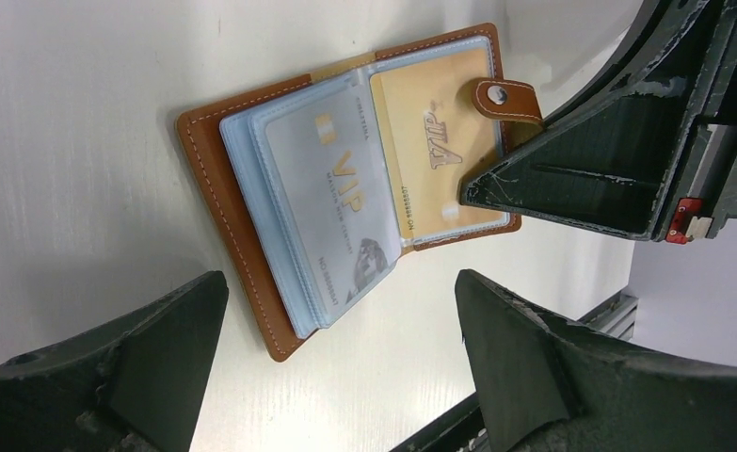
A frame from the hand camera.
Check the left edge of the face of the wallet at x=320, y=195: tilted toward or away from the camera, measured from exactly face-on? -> toward
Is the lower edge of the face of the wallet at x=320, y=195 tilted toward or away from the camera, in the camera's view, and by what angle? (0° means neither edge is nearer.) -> 8 degrees away
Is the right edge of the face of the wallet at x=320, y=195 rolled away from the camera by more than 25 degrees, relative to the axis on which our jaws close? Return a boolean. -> true
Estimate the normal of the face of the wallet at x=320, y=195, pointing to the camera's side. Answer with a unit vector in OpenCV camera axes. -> (0.71, 0.16, -0.69)
